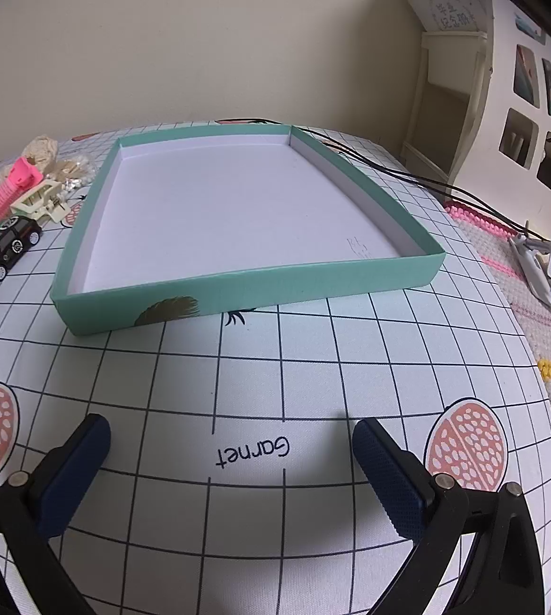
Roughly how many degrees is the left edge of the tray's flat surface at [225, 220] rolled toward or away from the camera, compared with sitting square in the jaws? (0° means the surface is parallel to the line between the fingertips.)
0°

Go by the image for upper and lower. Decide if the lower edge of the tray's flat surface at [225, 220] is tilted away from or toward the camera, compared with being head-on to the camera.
Toward

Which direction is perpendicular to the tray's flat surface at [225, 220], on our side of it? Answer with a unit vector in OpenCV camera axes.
[0.13, -0.66, -0.74]

